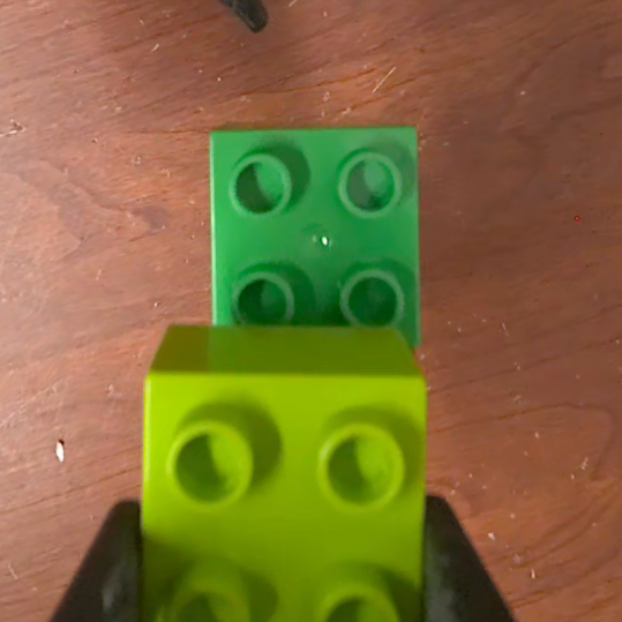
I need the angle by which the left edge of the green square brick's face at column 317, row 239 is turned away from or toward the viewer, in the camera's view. toward by 7 degrees
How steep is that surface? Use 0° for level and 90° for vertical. 9 degrees
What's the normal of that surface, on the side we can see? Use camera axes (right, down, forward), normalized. x=0.12, y=0.14, z=-0.98
